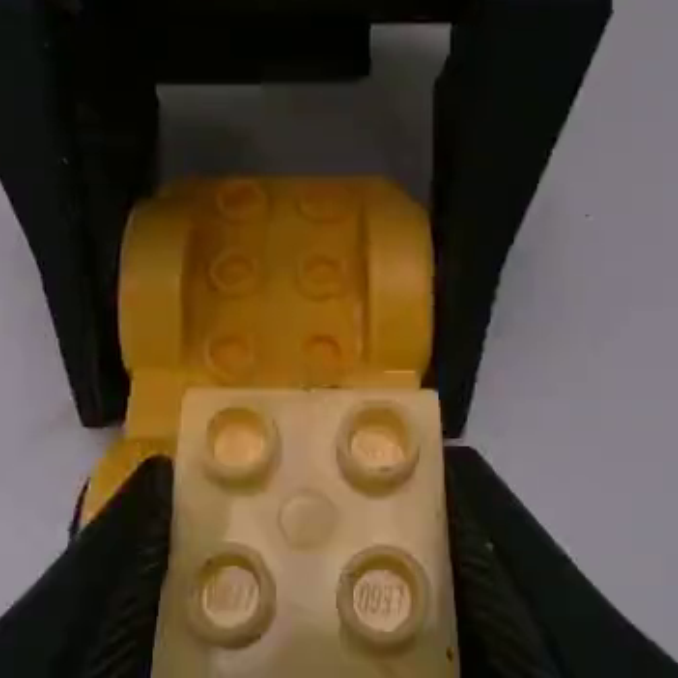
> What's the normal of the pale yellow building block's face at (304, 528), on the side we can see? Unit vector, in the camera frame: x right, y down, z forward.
x=0.01, y=-0.34, z=-0.94
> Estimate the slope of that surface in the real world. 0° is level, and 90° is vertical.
3°
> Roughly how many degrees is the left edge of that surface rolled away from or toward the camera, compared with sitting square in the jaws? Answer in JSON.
{"direction": "away", "degrees": 1}
